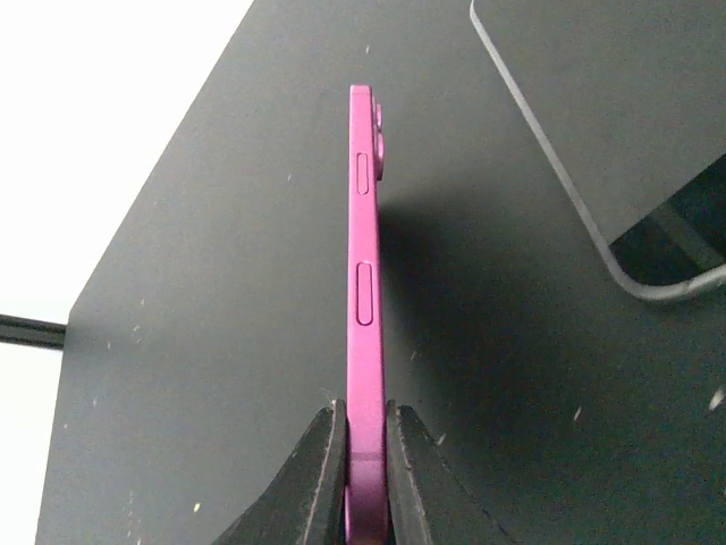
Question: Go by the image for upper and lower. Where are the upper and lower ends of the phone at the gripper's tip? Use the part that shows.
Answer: (364, 85) and (365, 543)

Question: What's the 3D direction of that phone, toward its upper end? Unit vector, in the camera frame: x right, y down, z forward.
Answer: (0.00, -0.82, 0.57)

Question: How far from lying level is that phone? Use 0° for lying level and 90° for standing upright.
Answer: 9 degrees.

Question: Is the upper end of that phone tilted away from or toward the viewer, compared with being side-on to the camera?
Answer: Away.

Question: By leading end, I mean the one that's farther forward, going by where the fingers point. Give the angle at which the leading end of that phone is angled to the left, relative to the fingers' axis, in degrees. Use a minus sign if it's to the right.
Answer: 1

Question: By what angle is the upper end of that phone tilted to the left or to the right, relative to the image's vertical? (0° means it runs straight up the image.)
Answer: 0 degrees.

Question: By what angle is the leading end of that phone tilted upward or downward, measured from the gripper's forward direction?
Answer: Up by 30 degrees.

